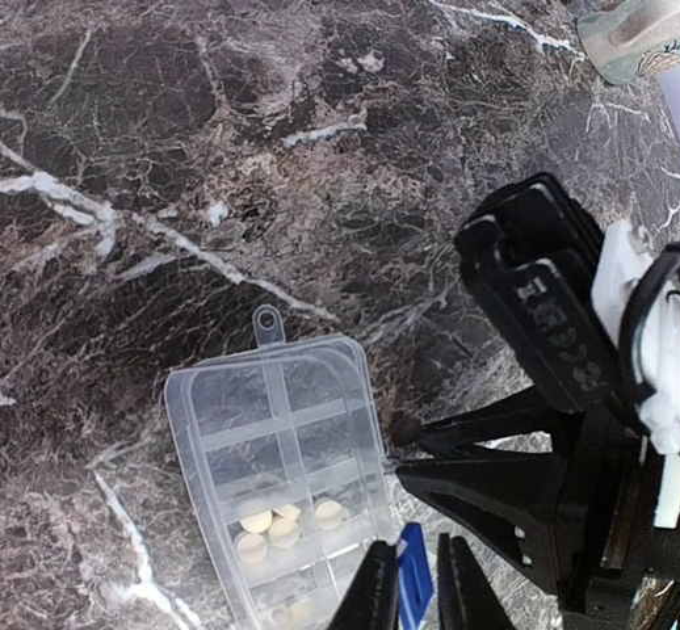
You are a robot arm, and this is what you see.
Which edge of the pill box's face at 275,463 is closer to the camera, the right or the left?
Left.

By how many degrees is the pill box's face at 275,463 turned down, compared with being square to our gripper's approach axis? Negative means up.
-24

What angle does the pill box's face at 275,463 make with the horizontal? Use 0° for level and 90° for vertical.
6°.

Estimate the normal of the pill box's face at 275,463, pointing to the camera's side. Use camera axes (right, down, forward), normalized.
(0.37, -0.02, -0.93)

